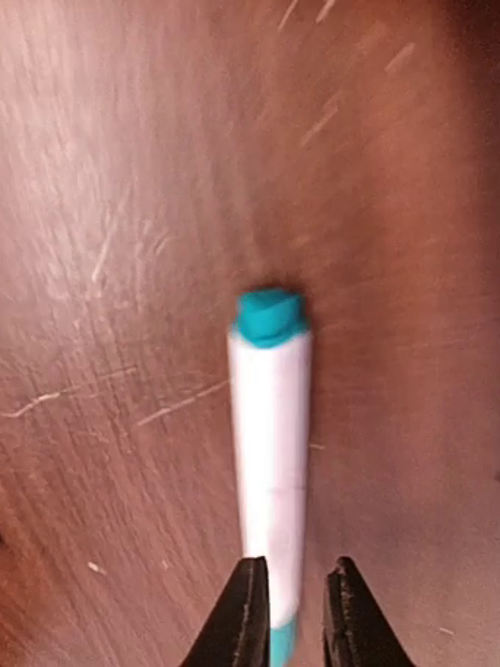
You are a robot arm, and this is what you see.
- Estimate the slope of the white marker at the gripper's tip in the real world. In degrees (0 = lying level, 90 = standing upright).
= 1°
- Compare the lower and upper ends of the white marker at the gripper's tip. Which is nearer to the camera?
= upper
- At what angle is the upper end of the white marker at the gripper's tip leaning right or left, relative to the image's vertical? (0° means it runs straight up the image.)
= 4° left
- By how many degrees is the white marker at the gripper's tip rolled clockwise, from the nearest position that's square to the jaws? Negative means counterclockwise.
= 0
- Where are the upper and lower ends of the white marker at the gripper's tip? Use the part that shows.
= (263, 290) and (288, 665)
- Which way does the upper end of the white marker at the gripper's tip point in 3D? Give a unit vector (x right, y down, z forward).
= x=-0.07, y=-0.89, z=-0.45
